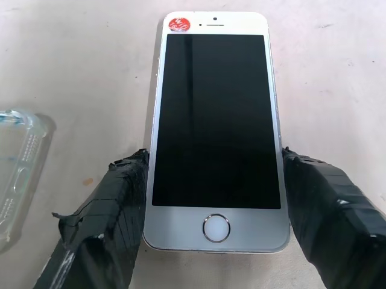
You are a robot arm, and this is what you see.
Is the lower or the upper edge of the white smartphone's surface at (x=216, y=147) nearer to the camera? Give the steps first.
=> Normal (right, down, forward): x=-0.02, y=-0.37, z=-0.93
Result: Lower
